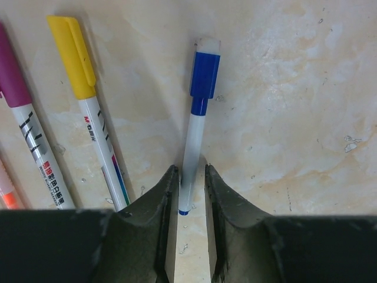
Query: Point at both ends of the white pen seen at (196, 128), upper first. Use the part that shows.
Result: (209, 37) and (183, 215)
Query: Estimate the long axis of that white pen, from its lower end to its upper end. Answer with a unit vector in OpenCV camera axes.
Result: x=0.12, y=-0.89, z=-0.43
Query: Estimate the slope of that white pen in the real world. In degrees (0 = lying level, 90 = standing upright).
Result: 5 deg.
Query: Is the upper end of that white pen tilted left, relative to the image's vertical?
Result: Nope.
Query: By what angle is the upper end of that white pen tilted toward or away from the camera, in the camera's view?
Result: Toward by 26 deg.
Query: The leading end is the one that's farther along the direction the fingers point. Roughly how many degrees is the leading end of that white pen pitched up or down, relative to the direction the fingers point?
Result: Up by 66 deg.
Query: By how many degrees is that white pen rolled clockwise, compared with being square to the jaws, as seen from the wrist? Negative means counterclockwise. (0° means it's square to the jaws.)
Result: 9
